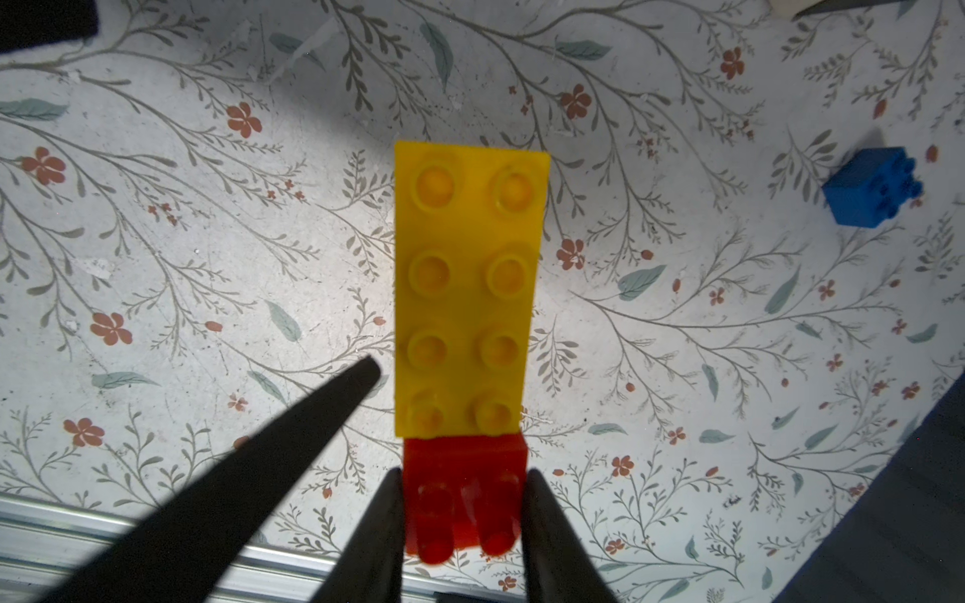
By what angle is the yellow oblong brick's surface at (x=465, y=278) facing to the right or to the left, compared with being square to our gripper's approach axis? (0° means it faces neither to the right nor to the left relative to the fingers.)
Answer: 8° right.
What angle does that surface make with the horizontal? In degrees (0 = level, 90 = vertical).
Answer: 2°.
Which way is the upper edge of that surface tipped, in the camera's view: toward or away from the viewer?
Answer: Toward.
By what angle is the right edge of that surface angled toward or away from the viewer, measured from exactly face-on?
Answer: 8° away.
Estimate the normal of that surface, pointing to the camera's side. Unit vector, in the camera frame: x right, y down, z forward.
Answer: [0.18, 0.28, -0.94]
